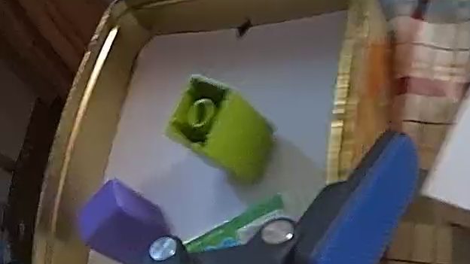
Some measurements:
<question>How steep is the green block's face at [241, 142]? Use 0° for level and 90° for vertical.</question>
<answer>88°</answer>
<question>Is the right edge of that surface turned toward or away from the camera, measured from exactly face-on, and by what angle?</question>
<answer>Away from the camera by 44°</answer>
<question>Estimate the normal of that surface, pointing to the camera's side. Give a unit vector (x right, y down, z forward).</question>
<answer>[0.67, 0.24, -0.71]</answer>
